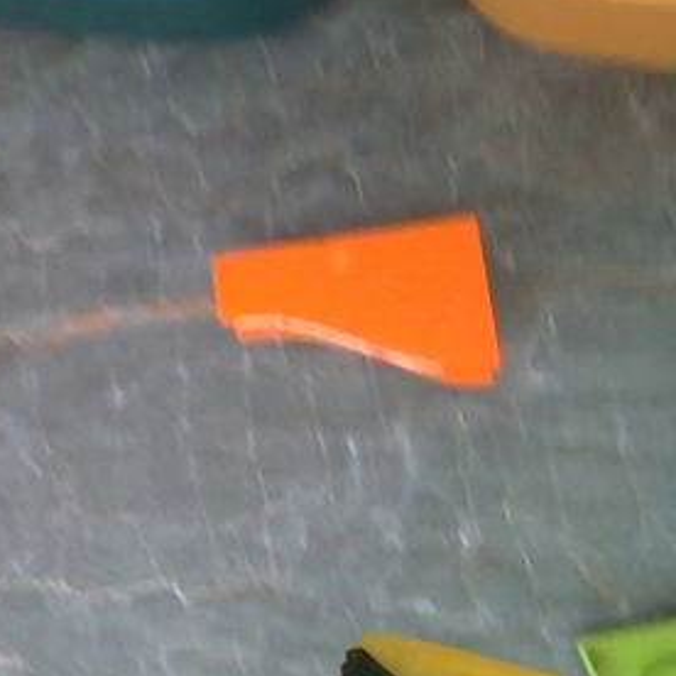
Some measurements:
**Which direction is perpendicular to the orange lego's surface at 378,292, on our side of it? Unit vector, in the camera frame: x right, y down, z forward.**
[-0.06, -0.13, -0.99]

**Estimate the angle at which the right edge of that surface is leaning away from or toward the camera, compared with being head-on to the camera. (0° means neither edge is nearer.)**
Toward by 2 degrees.

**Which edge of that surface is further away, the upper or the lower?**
Upper.

